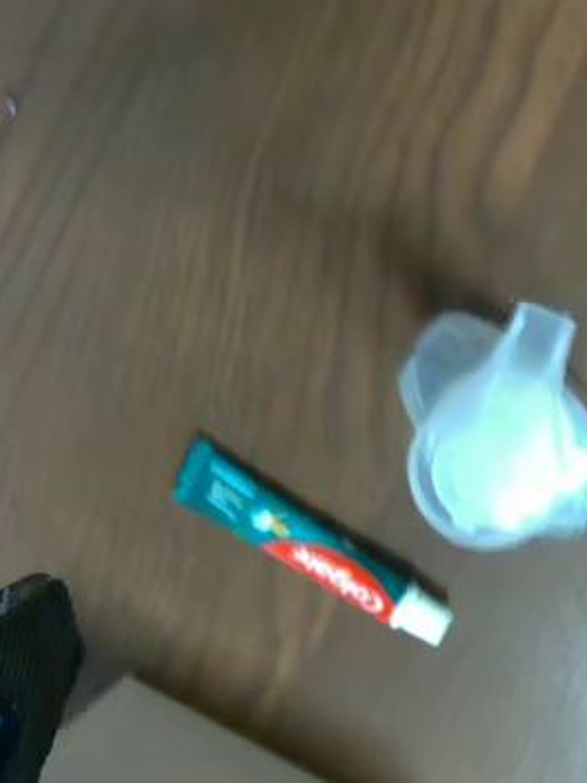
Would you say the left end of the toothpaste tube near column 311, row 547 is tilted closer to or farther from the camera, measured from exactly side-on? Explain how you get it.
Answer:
Ends: left column 179, row 464; right column 444, row 631
Axis, right to left (right, down, forward): (-0.81, -0.47, 0.34)
Result: Farther.
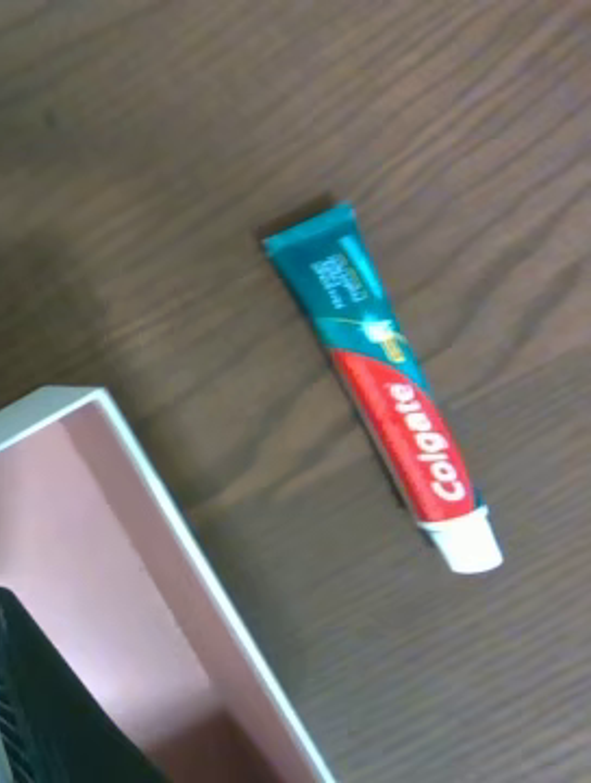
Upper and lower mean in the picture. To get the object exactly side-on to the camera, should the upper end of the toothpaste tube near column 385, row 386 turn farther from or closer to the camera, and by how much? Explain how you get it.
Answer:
Ends: upper column 302, row 221; lower column 480, row 572
Axis, lower to upper (right, down, forward): (-0.39, -0.91, -0.11)
Result: Turn it farther from the camera by 9°.
